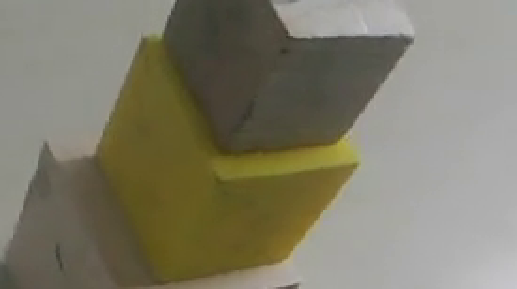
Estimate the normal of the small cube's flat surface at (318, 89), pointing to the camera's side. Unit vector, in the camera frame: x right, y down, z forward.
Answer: [0.41, 0.76, -0.51]
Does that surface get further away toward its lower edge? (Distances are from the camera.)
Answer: Yes.
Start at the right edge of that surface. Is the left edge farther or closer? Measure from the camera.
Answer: Closer.
